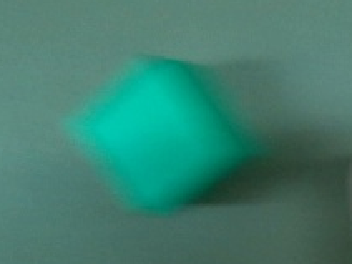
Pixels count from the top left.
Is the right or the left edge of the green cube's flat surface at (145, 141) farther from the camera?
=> Left.
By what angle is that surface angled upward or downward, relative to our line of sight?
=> Down by 6°.
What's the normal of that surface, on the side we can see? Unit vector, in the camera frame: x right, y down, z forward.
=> x=-0.37, y=0.08, z=-0.93
